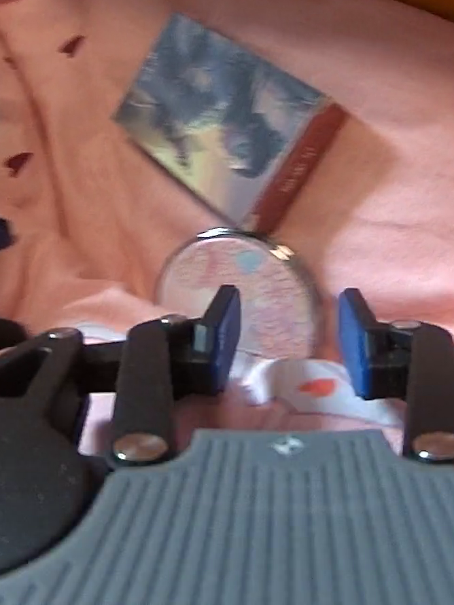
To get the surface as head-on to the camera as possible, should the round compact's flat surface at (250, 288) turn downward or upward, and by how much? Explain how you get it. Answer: Normal (right, down, forward): x=-0.45, y=0.04, z=-0.89
Result: turn it up by 1°
